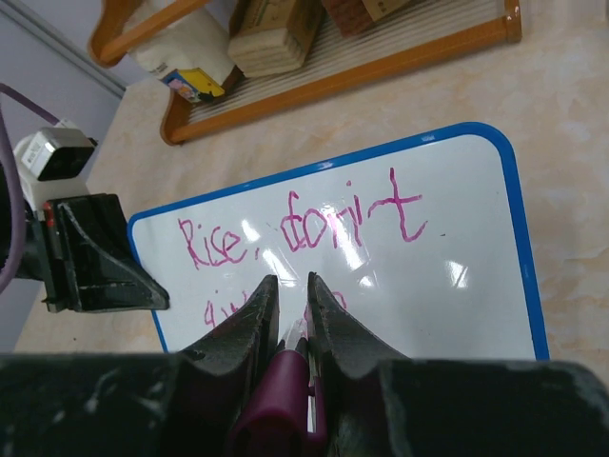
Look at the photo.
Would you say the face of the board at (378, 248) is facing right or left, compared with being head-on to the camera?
Left

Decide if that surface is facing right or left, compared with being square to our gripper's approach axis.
Left

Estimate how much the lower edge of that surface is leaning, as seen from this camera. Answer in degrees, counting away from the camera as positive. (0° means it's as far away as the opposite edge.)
16

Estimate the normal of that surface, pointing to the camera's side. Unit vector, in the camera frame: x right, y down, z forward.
x=-0.50, y=0.21, z=-0.84

